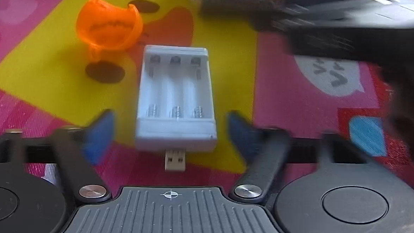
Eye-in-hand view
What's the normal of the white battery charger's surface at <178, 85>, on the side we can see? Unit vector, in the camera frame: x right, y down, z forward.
[0.15, -0.60, -0.78]

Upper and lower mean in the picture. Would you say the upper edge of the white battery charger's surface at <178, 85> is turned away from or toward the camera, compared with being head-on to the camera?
Away.

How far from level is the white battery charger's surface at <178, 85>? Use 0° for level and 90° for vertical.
8 degrees.

